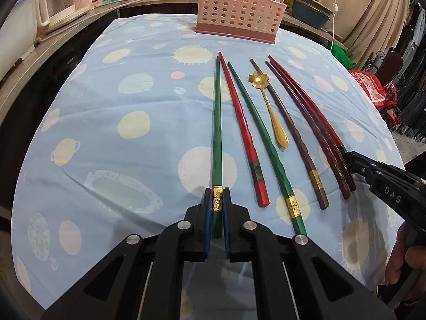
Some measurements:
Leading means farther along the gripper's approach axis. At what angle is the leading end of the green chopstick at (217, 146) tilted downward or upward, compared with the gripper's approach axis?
43° up
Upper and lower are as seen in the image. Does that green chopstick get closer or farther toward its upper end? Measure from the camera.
Farther
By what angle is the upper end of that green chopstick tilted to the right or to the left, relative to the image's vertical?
0°
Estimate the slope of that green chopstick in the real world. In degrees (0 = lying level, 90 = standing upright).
1°
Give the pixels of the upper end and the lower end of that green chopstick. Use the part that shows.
(217, 55) and (217, 237)
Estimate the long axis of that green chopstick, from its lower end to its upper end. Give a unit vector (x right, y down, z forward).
(0.02, -0.88, 0.47)
